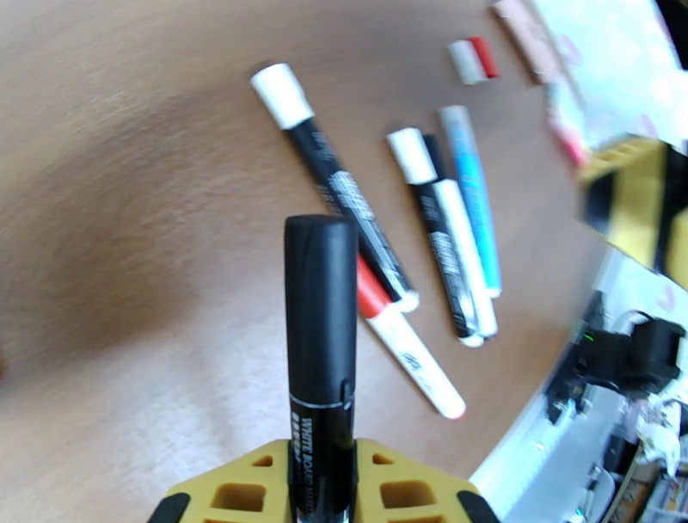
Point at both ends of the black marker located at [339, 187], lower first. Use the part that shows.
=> [410, 311] and [263, 69]
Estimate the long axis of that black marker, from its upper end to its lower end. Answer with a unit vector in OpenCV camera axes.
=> (0.50, 0.82, 0.28)
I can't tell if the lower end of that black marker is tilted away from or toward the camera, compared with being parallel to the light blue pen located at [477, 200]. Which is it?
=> Away
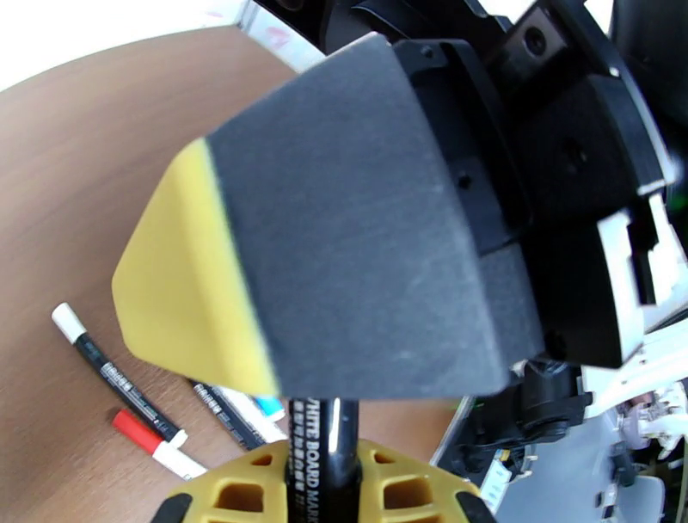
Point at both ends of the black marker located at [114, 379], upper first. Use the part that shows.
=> [55, 308] and [182, 443]
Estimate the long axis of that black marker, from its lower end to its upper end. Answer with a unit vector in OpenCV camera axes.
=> (-0.75, -0.66, -0.03)
